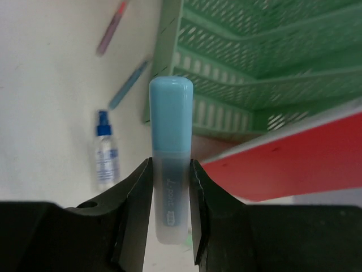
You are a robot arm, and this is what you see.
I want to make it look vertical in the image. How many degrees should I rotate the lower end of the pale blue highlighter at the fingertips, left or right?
0°.

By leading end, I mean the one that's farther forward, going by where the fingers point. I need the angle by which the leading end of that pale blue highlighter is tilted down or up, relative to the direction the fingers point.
Up by 65°.

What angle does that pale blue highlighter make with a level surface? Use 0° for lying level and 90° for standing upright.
25°.

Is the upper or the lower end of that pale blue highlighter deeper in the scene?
Lower.

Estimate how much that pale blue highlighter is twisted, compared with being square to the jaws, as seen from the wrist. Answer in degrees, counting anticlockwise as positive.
-1

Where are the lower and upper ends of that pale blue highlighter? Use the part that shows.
<172, 244> and <171, 76>

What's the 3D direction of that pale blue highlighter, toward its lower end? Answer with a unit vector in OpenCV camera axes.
[-0.02, 0.91, 0.43]

